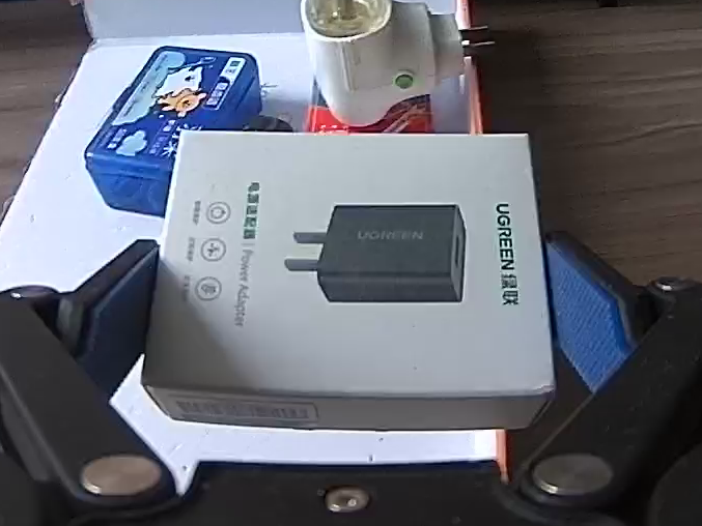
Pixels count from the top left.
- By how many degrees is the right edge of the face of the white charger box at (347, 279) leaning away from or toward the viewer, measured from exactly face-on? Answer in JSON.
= {"direction": "none", "degrees": 0}
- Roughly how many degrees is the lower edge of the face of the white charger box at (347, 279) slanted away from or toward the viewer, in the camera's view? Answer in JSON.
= {"direction": "toward", "degrees": 26}
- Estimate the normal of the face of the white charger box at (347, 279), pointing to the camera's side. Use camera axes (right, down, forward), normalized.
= x=0.00, y=-0.45, z=-0.89
